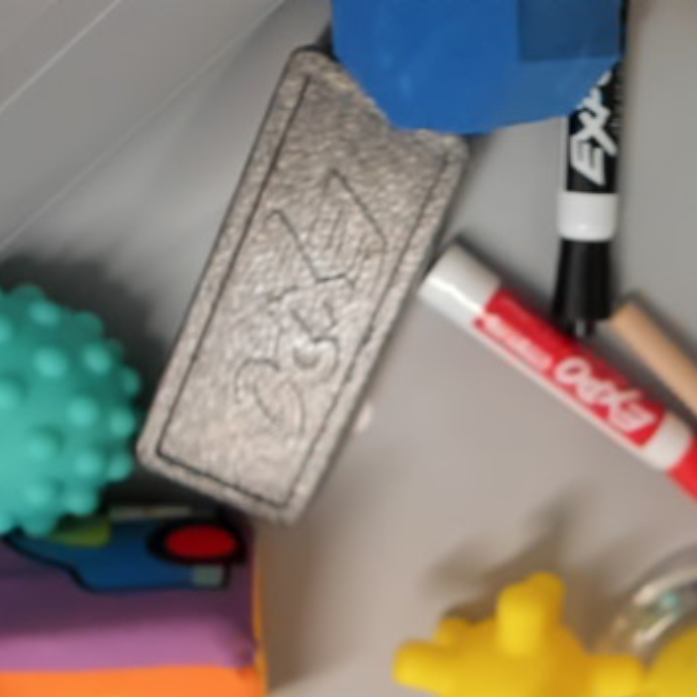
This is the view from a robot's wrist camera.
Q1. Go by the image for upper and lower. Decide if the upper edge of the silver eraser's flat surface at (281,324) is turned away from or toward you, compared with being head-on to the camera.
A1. toward me

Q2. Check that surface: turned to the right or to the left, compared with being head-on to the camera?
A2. to the left

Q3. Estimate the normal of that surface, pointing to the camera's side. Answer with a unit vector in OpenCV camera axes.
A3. (-0.12, 0.32, -0.94)

